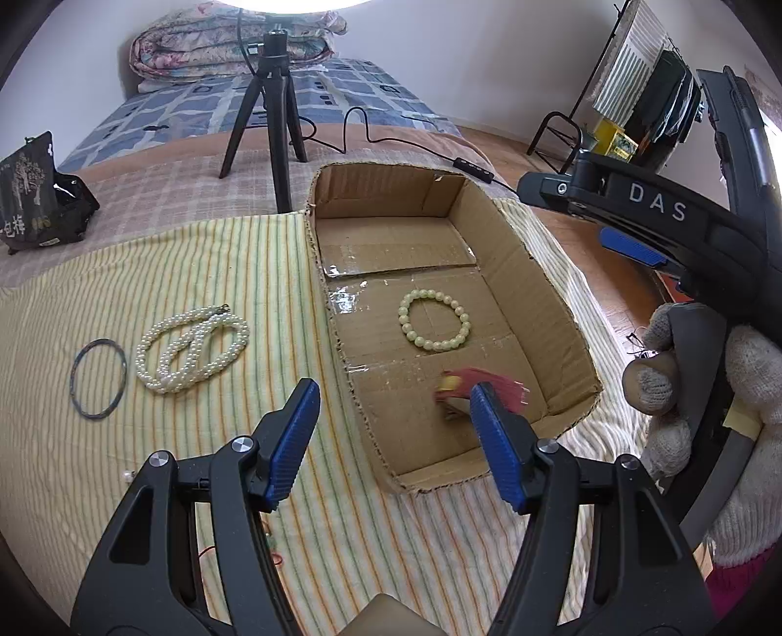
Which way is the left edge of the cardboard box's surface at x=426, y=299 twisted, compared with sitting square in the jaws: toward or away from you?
toward me

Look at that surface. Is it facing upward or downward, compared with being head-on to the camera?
upward

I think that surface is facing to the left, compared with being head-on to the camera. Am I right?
nope

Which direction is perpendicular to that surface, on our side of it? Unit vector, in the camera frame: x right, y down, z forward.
(0.23, -0.53, -0.82)

